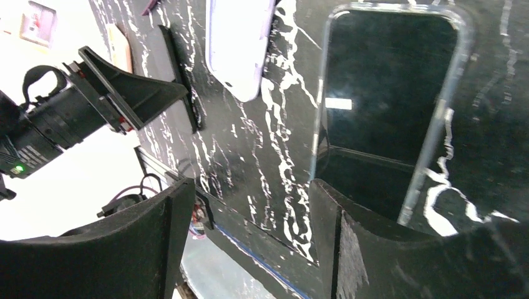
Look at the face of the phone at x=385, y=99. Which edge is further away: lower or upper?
Lower
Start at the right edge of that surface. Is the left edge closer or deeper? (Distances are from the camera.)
Deeper
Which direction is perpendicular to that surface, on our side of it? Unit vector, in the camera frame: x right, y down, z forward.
(-0.74, 0.37, -0.56)
